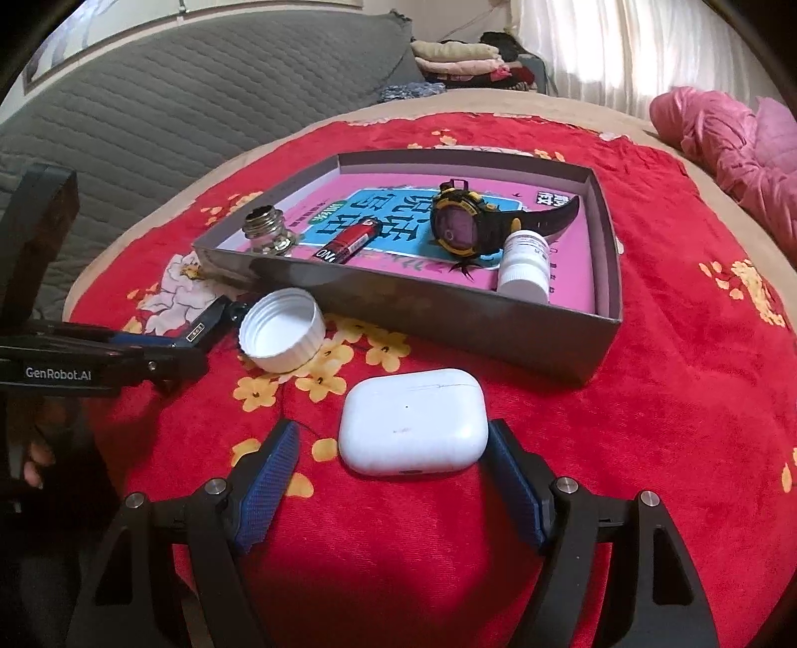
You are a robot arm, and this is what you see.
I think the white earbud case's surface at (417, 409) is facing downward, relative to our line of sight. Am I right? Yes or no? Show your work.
Normal (right, down, forward): (-0.16, -0.71, -0.69)
Result: no
